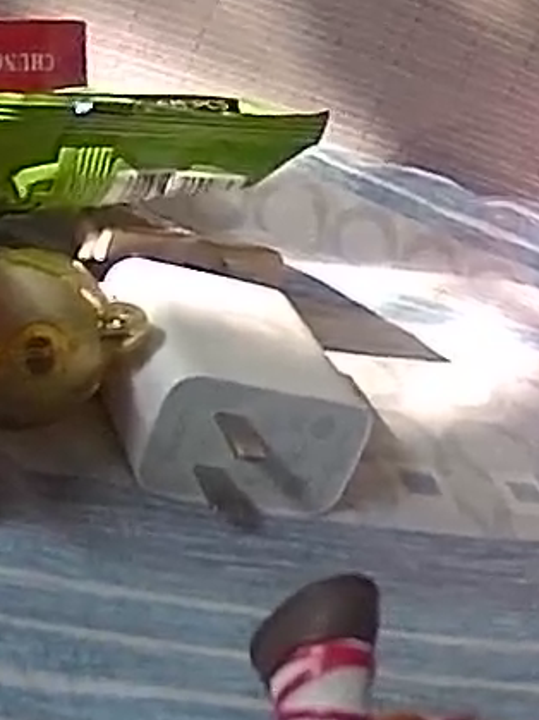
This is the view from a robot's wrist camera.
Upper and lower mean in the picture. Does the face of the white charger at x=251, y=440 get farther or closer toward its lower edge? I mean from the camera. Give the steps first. Normal (right, down, forward): x=0.35, y=0.40, z=-0.85
Result: farther
